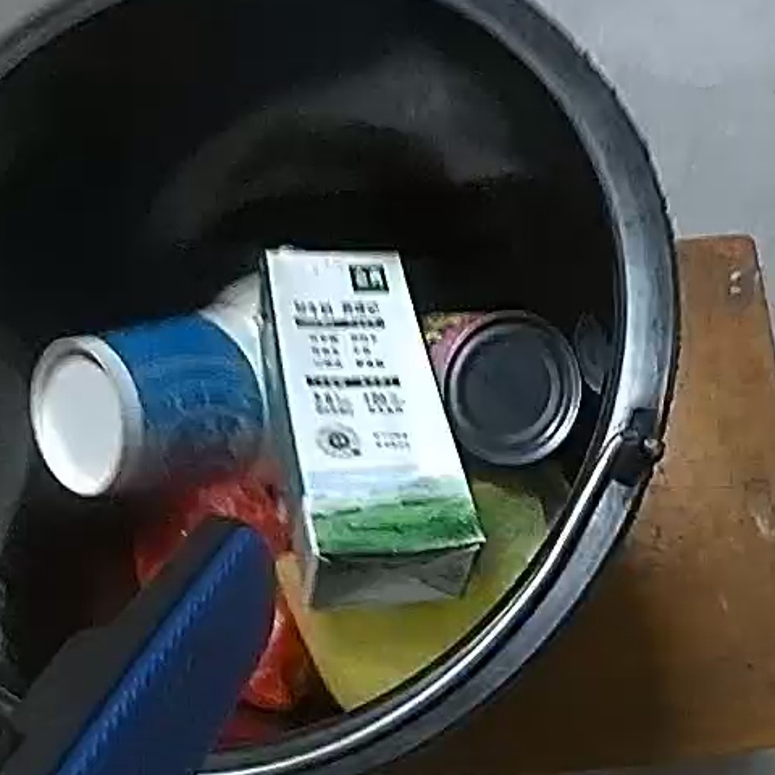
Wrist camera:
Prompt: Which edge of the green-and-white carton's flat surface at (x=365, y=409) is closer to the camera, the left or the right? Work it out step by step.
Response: Normal (right, down, forward): x=0.14, y=-0.66, z=-0.74
Result: The left edge

